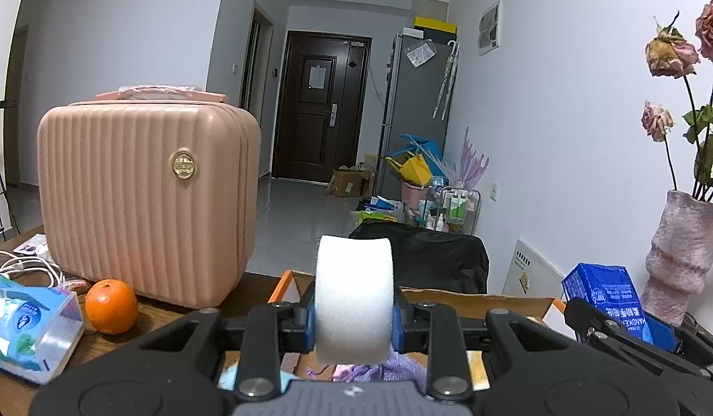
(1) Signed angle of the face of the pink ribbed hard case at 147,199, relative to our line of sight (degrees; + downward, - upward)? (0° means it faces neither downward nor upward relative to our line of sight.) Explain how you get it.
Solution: Normal (right, down, forward): (0.04, 0.27, -0.96)
Result: 17
